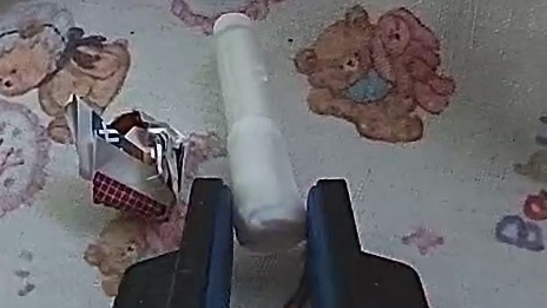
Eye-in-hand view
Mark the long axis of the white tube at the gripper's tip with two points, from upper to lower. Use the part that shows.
(229, 13) and (277, 252)

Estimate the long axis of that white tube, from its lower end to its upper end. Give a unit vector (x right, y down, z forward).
(-0.17, -0.75, 0.64)

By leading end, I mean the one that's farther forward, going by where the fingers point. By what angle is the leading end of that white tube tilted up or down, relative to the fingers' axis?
Up by 24 degrees

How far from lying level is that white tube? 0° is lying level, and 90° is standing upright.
12 degrees

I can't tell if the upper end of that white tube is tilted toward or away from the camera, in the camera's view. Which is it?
Away

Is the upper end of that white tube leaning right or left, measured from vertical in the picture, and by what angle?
Left by 11 degrees

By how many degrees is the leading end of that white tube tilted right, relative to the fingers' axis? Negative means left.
-10

